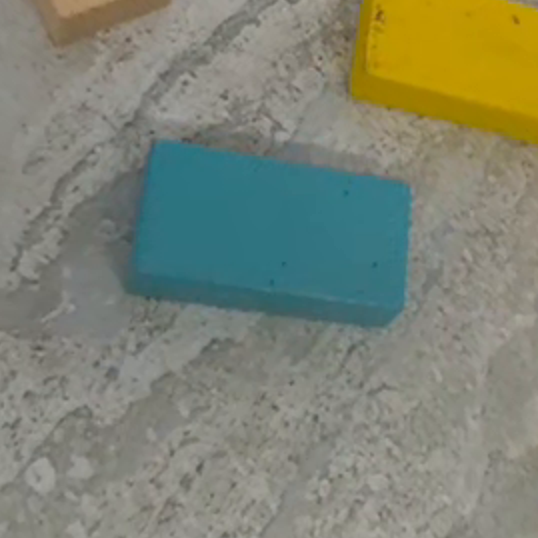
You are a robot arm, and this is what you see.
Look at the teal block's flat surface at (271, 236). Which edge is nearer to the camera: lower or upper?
lower
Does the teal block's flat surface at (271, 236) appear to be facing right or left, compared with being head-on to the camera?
right
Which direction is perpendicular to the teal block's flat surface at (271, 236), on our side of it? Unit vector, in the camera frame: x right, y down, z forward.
x=0.20, y=-0.26, z=-0.94
